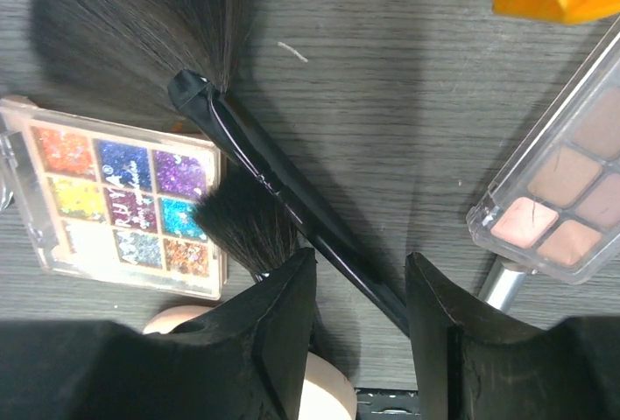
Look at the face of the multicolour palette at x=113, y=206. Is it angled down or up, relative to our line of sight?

down

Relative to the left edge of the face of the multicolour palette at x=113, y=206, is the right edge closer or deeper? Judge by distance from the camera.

closer

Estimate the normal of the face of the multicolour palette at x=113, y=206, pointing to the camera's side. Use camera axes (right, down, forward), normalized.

x=-0.15, y=0.55, z=-0.82

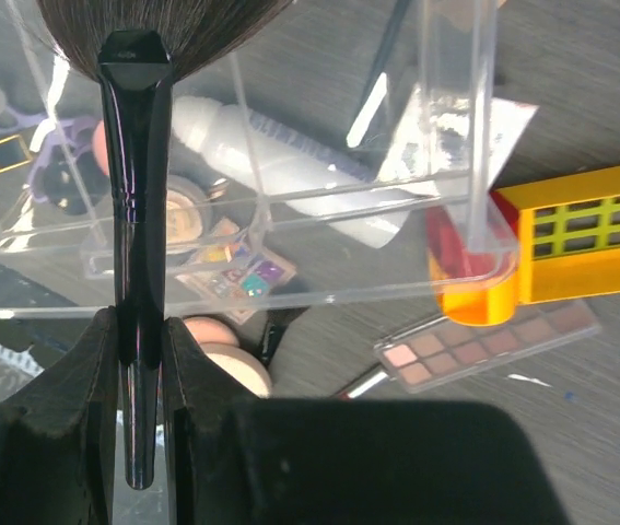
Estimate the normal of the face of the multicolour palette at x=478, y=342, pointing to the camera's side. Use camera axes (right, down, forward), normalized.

x=-0.06, y=0.51, z=-0.86

